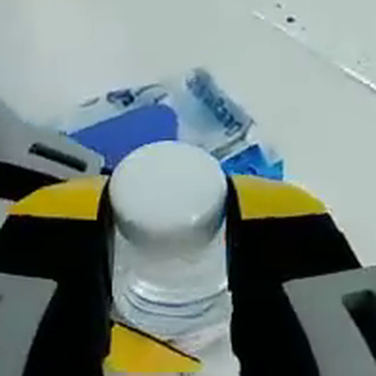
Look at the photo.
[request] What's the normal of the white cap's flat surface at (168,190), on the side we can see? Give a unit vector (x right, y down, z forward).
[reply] x=0.01, y=-0.53, z=-0.85
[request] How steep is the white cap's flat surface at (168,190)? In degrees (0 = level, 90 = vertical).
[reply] 4 degrees
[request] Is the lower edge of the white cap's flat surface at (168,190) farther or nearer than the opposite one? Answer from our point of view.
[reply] Nearer
